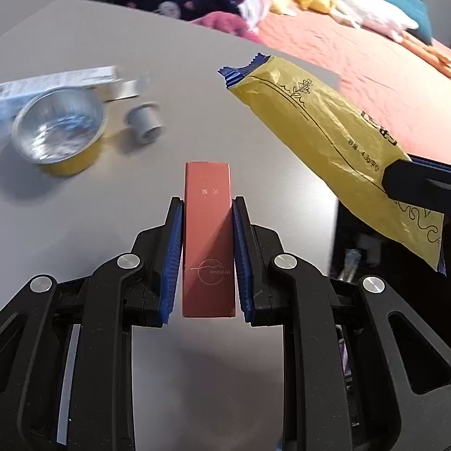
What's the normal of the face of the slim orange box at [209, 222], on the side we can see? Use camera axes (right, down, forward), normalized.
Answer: [0.13, -0.23, -0.96]
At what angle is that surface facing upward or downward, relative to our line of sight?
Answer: Up by 14°.
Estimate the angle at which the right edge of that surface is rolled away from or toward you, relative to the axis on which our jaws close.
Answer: Away by 4°.
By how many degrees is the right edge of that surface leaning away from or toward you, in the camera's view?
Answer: Away by 5°.
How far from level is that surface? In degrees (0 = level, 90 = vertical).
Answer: 10°.
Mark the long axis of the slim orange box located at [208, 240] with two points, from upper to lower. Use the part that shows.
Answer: [207, 161] and [209, 318]
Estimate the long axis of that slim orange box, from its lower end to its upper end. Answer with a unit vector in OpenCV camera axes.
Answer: [-0.04, -0.98, 0.20]
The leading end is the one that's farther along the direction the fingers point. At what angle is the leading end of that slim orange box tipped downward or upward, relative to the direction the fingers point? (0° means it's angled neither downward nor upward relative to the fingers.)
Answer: Up by 47°.
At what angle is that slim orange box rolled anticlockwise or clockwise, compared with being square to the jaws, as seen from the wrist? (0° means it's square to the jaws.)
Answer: Anticlockwise by 1°.
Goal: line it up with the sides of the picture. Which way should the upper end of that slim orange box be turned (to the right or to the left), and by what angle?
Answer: Turn it right by 1°.
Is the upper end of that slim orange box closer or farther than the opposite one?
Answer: Farther.
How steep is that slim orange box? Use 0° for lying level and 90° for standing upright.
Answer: 11°.
